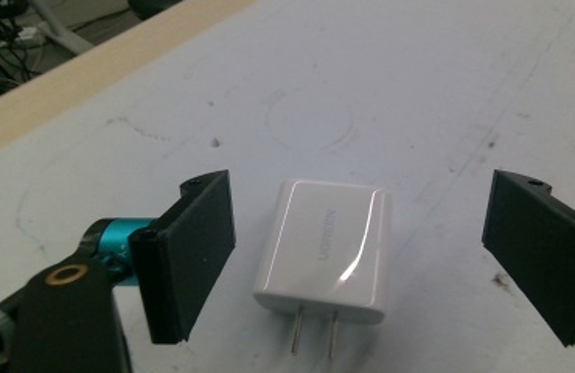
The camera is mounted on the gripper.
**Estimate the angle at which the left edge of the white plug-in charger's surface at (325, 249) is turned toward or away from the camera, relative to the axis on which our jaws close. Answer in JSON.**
{"direction": "away", "degrees": 1}

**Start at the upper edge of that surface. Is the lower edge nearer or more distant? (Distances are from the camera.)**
Nearer.

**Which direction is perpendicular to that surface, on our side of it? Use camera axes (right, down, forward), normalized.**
x=-0.12, y=-0.53, z=-0.84

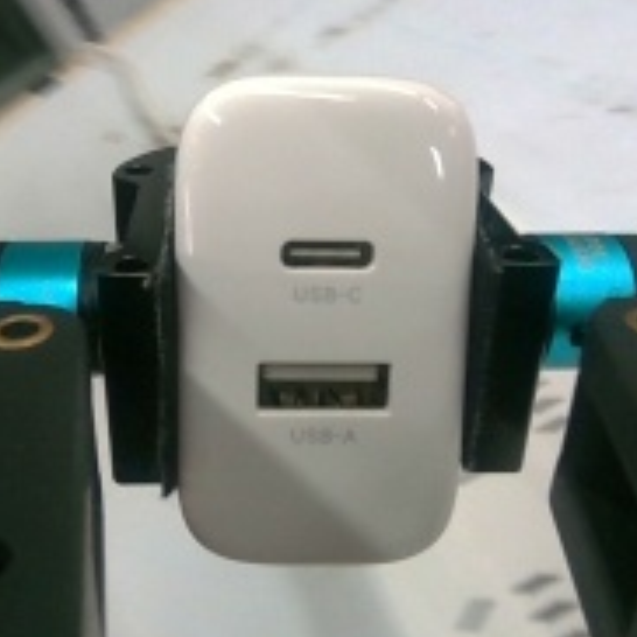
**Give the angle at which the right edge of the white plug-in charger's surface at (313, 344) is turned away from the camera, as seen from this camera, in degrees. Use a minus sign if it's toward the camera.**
1

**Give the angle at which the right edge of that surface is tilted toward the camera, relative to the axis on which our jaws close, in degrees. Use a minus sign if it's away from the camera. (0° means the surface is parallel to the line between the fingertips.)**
5

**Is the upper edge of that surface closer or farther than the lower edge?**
Closer.

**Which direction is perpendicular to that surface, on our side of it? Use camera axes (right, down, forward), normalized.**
x=0.02, y=0.24, z=-0.97

